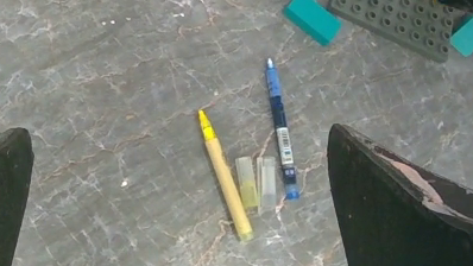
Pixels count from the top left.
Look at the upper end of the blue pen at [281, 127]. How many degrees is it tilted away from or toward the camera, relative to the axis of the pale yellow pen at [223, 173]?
4° away from the camera.

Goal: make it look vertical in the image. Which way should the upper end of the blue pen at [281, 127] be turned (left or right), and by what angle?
Turn it 10° right.

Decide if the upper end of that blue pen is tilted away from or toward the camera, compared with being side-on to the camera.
Away from the camera.

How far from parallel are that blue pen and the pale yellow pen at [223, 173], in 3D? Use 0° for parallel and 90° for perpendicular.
13°.

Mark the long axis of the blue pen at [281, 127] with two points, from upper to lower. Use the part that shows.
[268, 58] and [293, 199]

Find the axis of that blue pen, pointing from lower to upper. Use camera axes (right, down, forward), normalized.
[-0.14, -0.97, 0.21]

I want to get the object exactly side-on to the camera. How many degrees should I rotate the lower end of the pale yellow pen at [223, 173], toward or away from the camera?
Turn it 5° away from the camera.

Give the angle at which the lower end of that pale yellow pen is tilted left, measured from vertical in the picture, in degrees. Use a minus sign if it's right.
-20

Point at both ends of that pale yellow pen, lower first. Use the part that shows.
[248, 240] and [199, 110]

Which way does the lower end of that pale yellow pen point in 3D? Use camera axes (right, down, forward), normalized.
[0.36, 0.92, -0.15]

